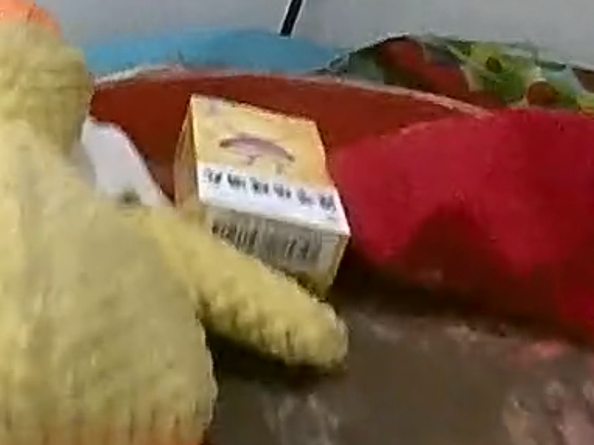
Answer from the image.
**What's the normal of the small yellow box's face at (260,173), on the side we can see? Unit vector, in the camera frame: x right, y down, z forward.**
x=0.29, y=-0.84, z=-0.46

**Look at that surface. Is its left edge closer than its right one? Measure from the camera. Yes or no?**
yes

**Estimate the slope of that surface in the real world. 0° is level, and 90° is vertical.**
13°

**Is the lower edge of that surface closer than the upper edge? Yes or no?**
yes

